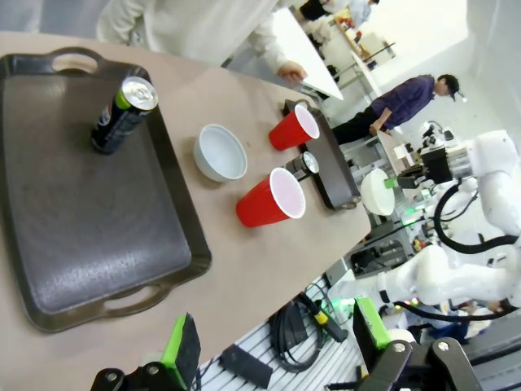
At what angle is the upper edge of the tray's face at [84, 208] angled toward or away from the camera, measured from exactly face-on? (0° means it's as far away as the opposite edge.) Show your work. Normal (right, down, forward): (0.73, -0.38, -0.57)
Result: Away by 21°
